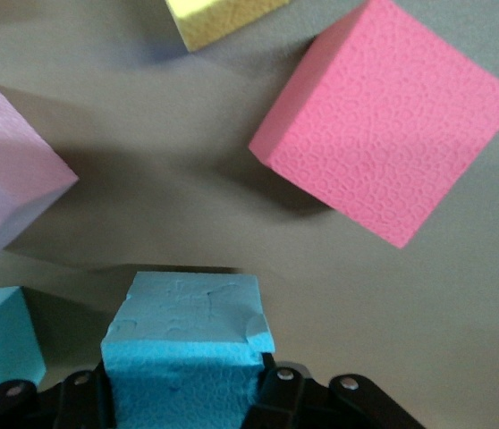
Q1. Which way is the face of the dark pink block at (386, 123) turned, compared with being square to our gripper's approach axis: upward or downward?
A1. down

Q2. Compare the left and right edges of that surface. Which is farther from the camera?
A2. right

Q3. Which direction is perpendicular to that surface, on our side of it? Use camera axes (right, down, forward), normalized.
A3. [0.10, 0.27, -0.96]

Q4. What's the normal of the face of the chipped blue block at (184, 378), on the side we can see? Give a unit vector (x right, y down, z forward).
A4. [0.11, 0.22, -0.97]

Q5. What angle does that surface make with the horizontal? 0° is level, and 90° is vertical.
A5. 4 degrees

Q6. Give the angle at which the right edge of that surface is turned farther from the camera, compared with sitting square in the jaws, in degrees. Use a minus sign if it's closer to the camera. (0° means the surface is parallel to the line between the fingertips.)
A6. 0

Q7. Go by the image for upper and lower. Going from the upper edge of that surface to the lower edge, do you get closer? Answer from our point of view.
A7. no

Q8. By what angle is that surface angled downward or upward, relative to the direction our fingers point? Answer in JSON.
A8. {"direction": "down", "degrees": 6}

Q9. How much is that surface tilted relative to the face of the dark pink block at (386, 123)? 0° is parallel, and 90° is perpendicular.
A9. 3 degrees

